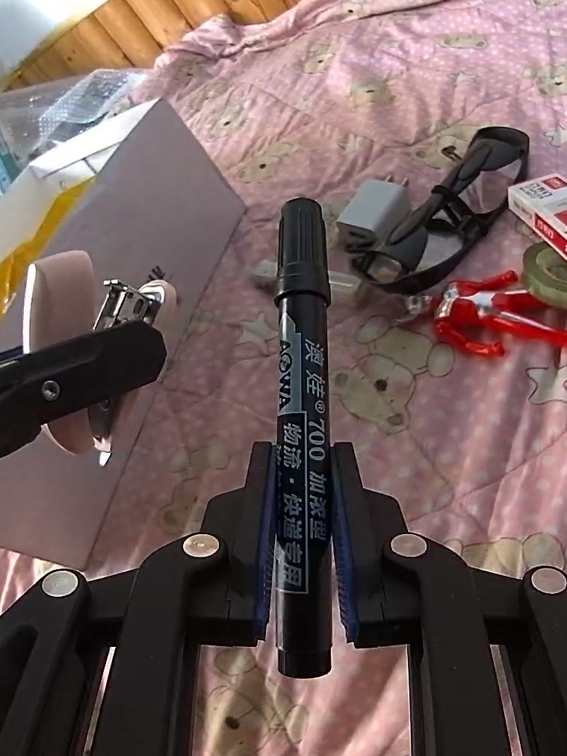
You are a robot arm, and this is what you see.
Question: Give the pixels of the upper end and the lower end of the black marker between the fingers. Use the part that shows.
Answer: (300, 198) and (304, 677)

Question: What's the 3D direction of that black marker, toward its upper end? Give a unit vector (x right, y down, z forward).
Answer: x=0.00, y=-0.95, z=0.32

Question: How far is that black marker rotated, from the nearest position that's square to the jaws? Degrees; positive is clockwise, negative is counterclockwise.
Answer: -1

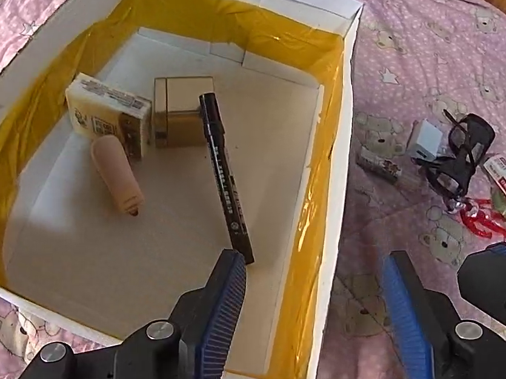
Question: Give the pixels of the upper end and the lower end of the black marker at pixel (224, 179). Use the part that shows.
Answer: (205, 93) and (247, 264)

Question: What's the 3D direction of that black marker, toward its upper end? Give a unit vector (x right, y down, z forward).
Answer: x=-0.24, y=-0.97, z=0.02

